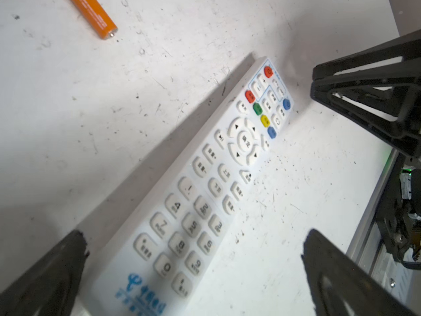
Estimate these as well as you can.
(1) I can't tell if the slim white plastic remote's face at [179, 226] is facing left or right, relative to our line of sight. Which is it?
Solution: Right
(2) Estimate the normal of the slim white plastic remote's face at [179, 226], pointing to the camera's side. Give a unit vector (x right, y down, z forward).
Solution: [0.60, -0.01, -0.80]
